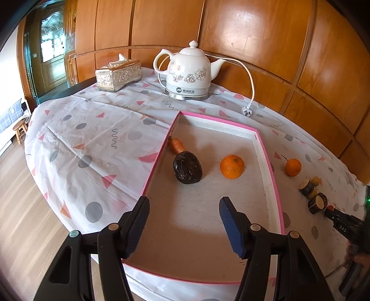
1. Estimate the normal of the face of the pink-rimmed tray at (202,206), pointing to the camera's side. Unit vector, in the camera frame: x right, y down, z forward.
x=0.12, y=-0.72, z=-0.68
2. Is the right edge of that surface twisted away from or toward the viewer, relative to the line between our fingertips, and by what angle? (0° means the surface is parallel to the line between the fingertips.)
away by 6°
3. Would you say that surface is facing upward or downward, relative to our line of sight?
up
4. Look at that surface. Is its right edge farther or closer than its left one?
farther
